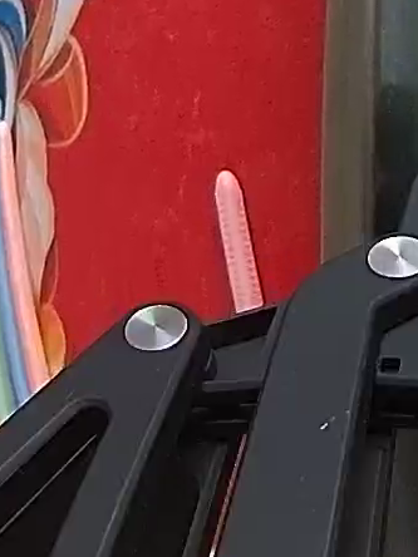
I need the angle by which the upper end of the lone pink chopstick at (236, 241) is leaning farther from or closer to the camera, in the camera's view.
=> Farther from the camera by 4°
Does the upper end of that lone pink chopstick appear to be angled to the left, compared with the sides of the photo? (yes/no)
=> Yes
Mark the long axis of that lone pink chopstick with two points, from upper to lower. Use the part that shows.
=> (224, 169) and (250, 312)
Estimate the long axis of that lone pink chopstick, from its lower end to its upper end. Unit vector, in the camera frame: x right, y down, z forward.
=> x=-0.15, y=-0.99, z=0.02
